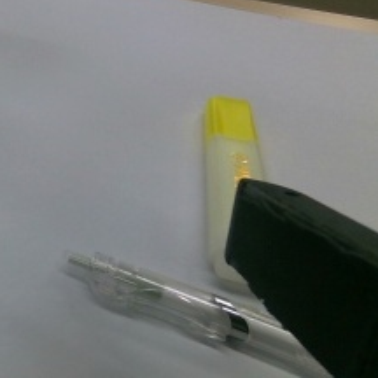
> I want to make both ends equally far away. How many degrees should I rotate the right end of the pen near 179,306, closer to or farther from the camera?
Turn it 3 deg closer to the camera.
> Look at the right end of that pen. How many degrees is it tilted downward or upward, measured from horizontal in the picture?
21 deg down.
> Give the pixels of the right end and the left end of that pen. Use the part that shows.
331,364 and 65,263
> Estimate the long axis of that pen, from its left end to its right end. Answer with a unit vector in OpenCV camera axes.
(0.97, 0.26, -0.01)
